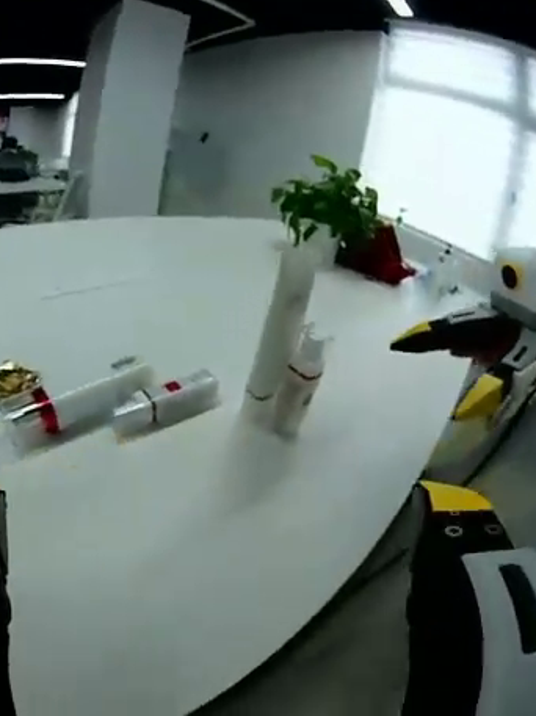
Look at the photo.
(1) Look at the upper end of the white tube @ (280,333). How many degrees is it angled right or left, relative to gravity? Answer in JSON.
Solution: {"direction": "right", "degrees": 1}
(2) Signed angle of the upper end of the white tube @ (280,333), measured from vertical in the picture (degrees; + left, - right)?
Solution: -18
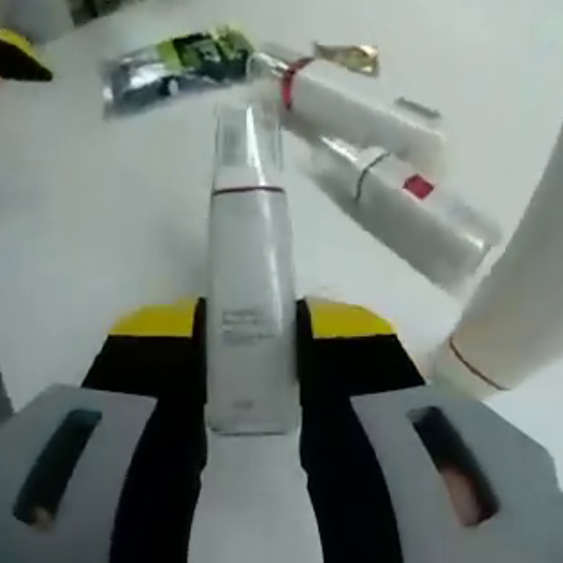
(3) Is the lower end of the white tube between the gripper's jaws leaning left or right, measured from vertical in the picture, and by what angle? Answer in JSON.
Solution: {"direction": "none", "degrees": 0}
